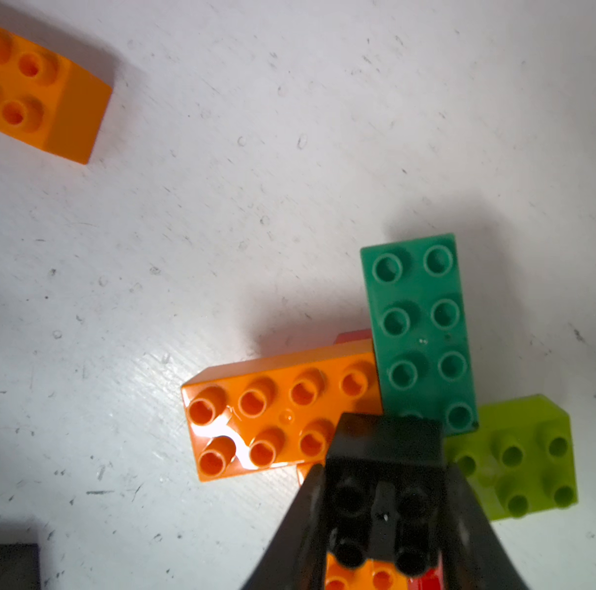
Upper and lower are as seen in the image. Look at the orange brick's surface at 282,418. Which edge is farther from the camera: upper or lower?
lower
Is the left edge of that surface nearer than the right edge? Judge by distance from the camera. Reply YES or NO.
NO
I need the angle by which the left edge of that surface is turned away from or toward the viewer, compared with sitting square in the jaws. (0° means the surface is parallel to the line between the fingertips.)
toward by 3 degrees
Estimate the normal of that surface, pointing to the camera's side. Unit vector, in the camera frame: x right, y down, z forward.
[-0.21, 0.07, -0.98]
